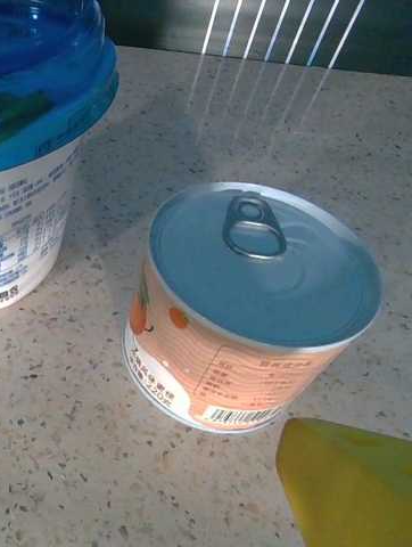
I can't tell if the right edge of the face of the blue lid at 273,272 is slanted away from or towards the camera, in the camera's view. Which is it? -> Away.
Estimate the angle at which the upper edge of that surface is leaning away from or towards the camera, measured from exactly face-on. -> Away by 45°.
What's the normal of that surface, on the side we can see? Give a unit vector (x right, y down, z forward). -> [0.28, -0.66, -0.70]
